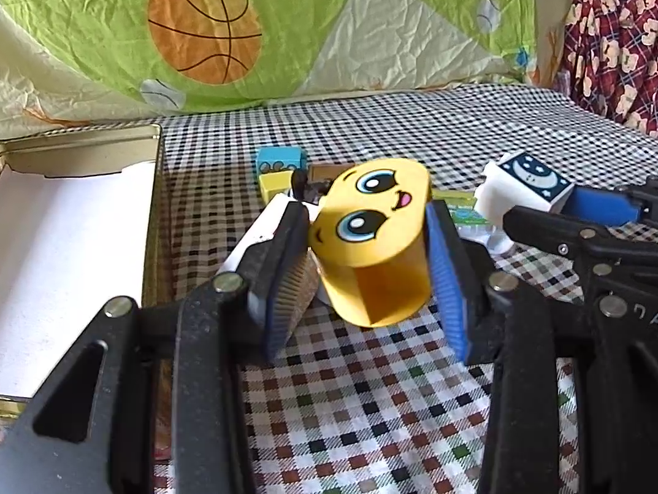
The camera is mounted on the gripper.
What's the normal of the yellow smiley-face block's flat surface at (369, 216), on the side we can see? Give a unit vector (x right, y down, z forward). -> (-0.27, -0.68, -0.68)
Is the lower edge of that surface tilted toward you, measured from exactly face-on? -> Yes.
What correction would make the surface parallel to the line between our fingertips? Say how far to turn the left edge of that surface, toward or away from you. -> Turn it toward me by 13 degrees.
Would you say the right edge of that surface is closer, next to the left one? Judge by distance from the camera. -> Yes.
